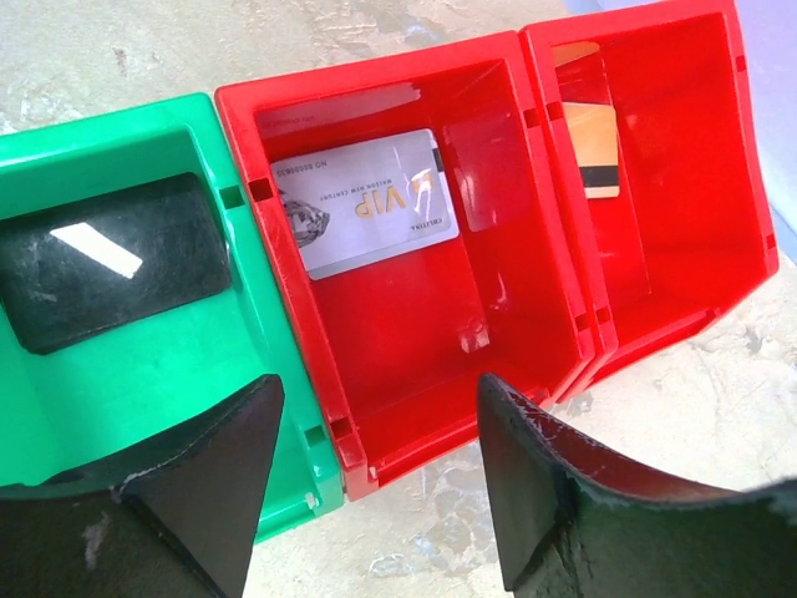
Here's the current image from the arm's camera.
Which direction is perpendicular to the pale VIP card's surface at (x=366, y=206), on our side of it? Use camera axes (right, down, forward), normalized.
[0.33, 0.05, -0.94]

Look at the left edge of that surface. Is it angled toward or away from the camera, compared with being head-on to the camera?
toward

